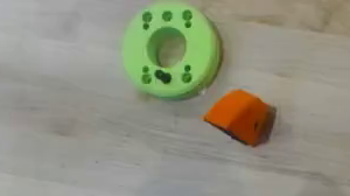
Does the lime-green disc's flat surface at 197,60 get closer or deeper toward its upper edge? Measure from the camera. Deeper
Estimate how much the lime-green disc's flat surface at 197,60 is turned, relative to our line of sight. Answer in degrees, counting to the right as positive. -21
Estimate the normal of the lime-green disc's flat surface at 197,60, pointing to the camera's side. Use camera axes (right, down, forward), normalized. [-0.39, -0.24, -0.89]
